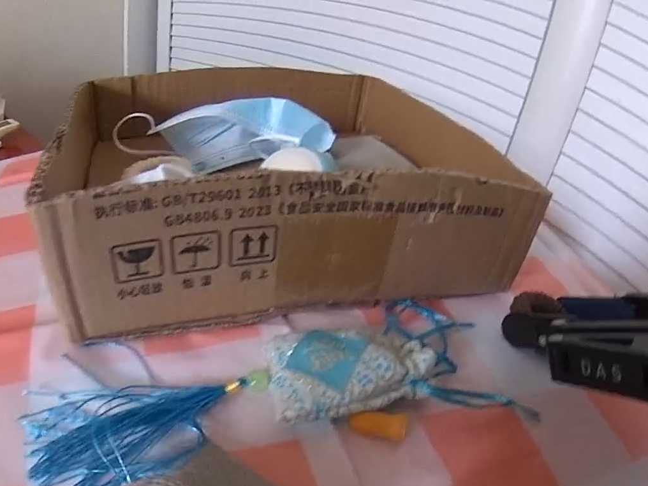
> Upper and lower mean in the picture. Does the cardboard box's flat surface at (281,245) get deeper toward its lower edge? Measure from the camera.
yep
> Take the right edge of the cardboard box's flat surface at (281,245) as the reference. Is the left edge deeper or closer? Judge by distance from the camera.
closer
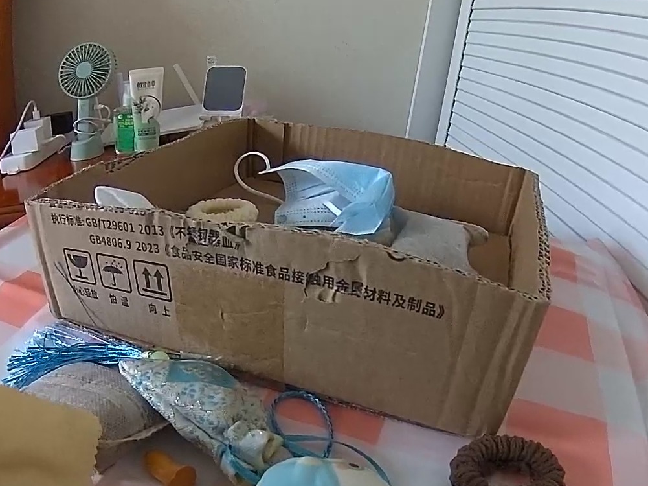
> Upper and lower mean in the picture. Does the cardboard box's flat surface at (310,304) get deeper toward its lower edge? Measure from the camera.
yep
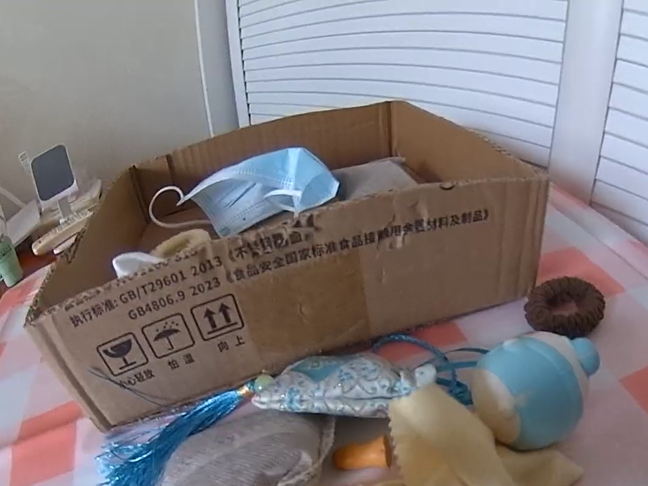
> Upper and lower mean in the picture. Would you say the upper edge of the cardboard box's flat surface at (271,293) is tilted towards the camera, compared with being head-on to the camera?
yep
